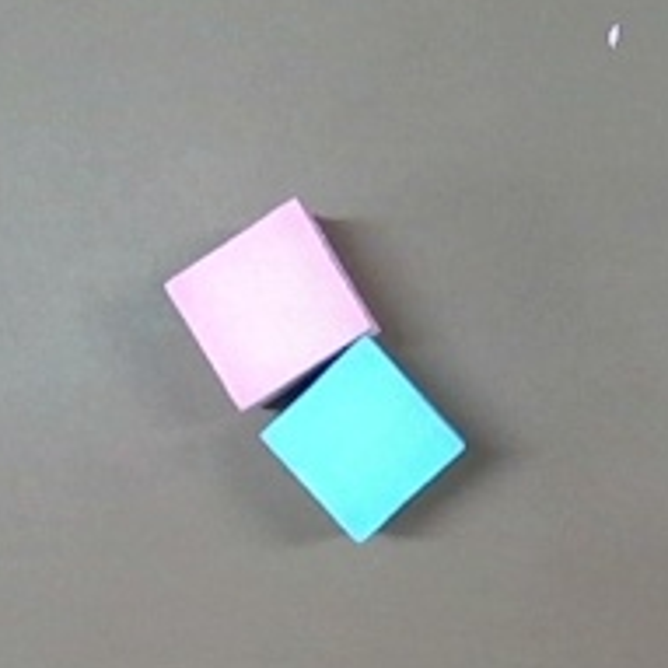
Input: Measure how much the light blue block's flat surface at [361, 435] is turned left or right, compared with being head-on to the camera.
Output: Left by 4 degrees.
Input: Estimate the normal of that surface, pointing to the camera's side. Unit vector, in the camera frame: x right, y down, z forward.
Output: (-0.09, -0.04, -1.00)
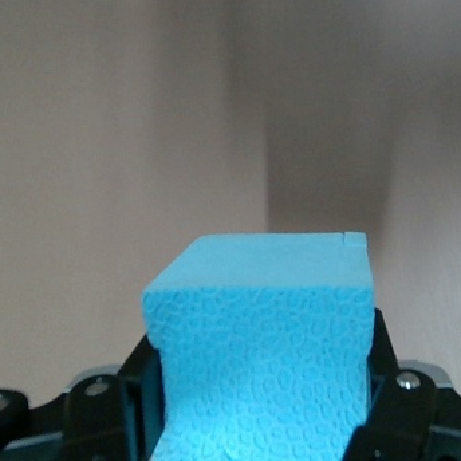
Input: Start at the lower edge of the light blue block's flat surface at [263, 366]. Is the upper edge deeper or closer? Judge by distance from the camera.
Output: Closer.
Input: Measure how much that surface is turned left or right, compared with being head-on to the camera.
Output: Left by 8 degrees.
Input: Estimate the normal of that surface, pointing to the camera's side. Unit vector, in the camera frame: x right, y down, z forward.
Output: (-0.19, 0.18, -0.97)
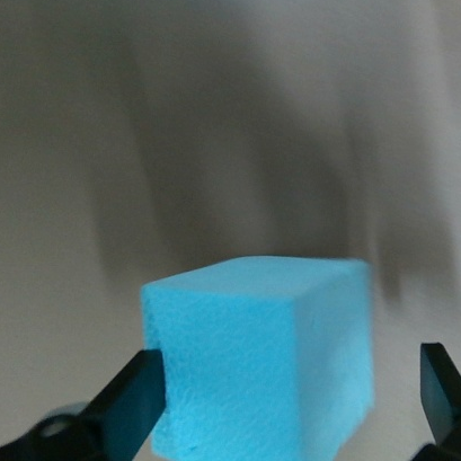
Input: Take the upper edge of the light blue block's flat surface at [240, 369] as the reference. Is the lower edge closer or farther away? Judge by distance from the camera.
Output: Farther away.
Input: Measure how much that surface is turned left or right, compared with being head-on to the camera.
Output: Left by 33 degrees.
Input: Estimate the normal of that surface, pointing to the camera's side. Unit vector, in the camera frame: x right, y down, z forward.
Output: (-0.54, 0.12, -0.83)
